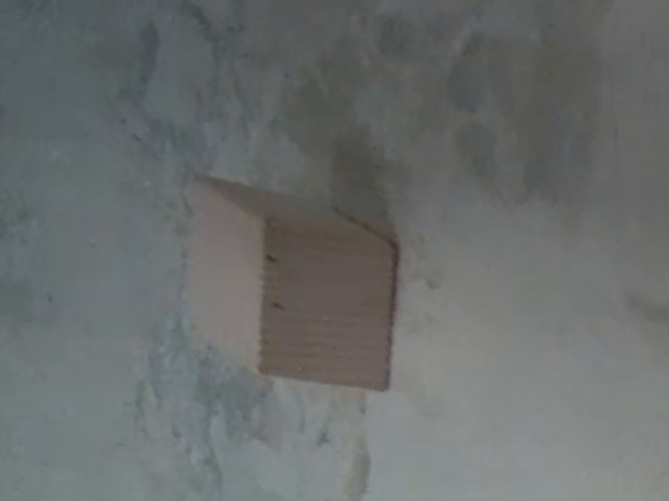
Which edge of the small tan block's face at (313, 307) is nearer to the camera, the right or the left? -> left
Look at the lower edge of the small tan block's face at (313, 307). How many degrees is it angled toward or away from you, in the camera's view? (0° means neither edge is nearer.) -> 14 degrees away
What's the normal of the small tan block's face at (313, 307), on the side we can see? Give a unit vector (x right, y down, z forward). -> x=0.34, y=0.20, z=-0.92
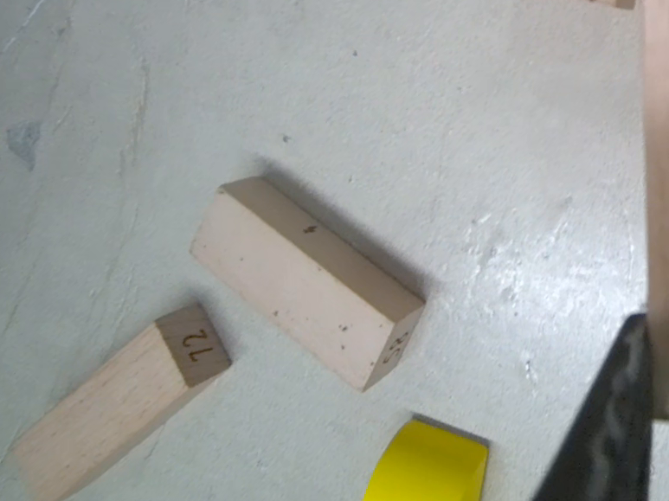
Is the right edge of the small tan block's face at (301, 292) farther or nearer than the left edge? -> nearer
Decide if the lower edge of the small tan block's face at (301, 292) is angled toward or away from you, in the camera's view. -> away
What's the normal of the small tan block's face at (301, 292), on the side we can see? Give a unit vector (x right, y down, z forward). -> x=-0.67, y=0.24, z=-0.70
